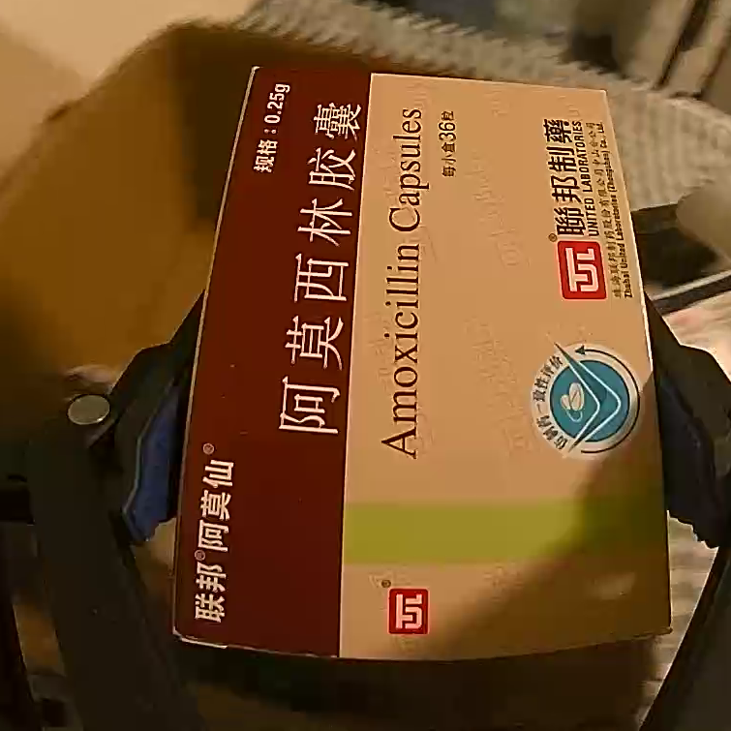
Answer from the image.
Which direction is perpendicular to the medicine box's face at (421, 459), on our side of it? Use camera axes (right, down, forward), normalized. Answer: x=-0.01, y=-0.30, z=-0.96
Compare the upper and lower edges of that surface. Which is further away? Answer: The upper edge
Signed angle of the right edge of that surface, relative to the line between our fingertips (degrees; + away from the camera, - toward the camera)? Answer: 3
